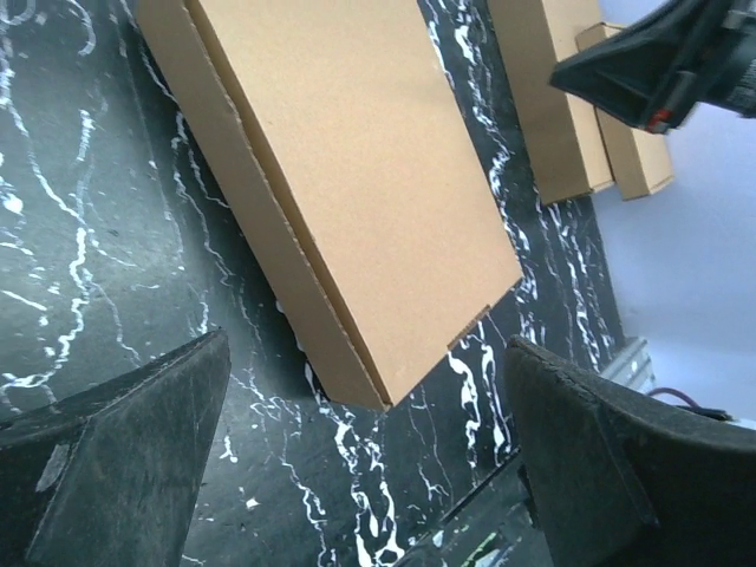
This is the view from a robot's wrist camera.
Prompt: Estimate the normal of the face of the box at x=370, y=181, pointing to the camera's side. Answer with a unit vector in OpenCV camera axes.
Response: x=0.67, y=-0.14, z=-0.73

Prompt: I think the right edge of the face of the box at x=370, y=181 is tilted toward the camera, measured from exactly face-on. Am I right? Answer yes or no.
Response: No

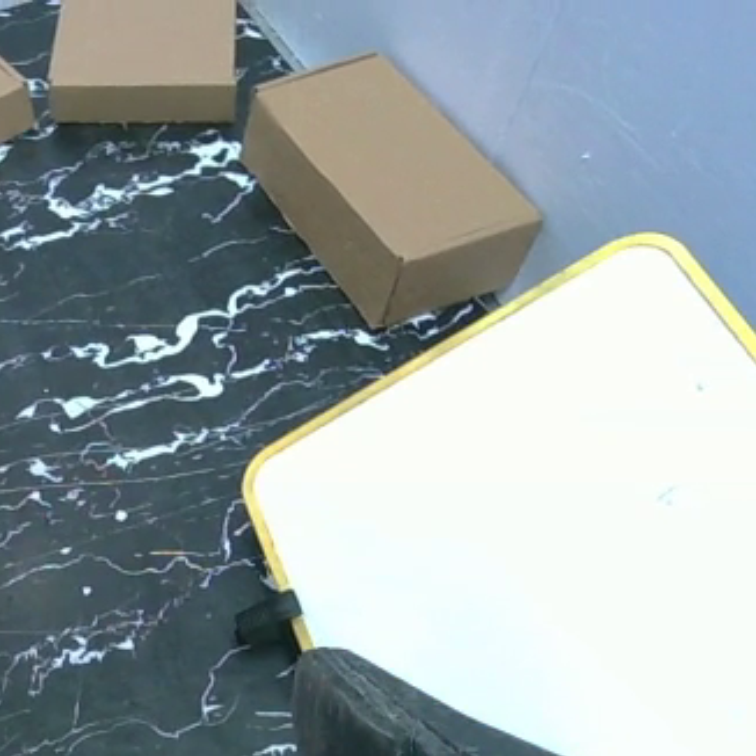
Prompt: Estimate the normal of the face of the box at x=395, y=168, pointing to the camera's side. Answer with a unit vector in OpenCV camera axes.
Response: x=0.17, y=-0.65, z=-0.74

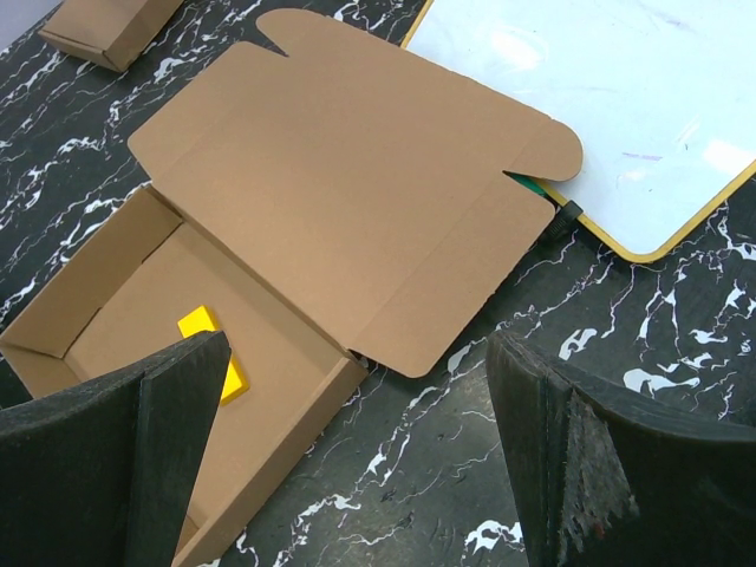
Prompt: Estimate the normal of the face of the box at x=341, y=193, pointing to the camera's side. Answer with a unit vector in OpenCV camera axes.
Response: x=-0.19, y=-0.40, z=-0.90

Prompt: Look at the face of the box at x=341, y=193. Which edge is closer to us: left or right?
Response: Right

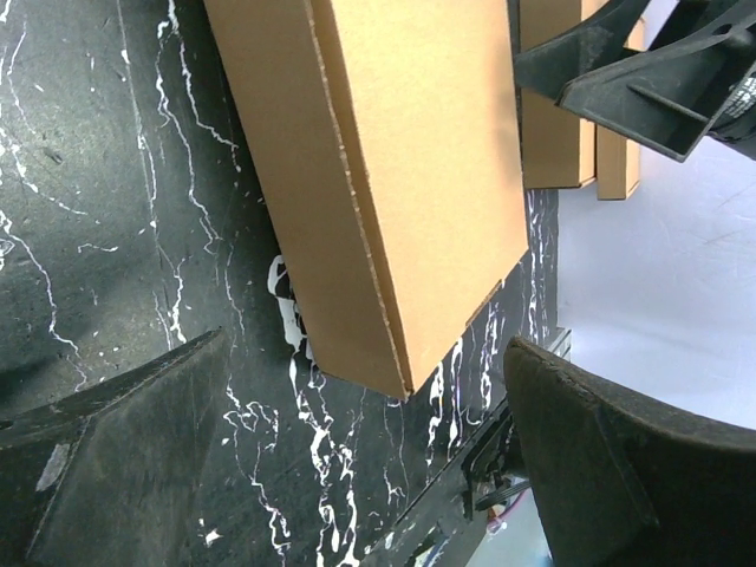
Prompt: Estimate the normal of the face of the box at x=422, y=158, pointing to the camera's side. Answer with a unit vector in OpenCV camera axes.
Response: x=0.82, y=0.07, z=-0.57

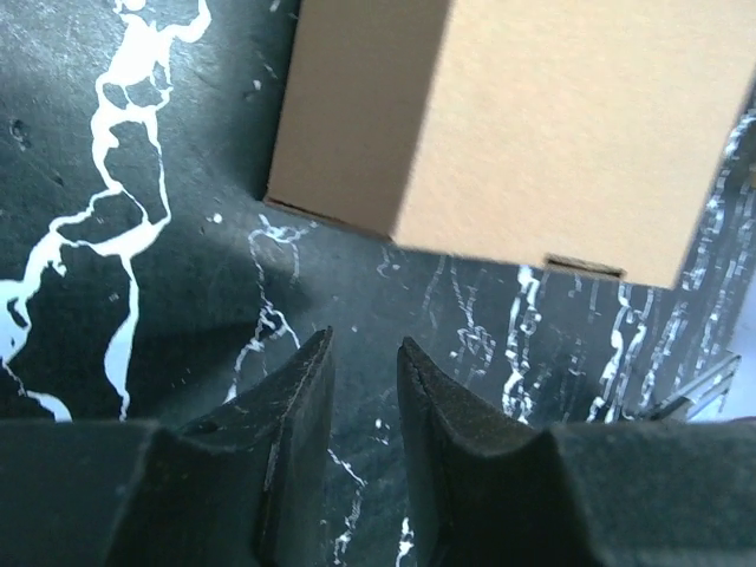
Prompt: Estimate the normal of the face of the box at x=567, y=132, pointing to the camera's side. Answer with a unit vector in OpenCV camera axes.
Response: x=0.61, y=0.28, z=-0.74

